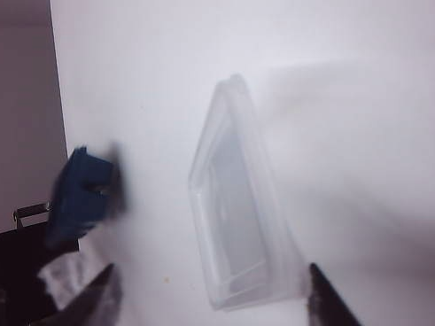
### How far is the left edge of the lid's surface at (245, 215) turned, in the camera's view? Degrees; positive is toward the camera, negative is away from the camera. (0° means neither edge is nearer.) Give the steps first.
Normal (right, down, forward): [-0.87, 0.15, -0.47]
Result: -59

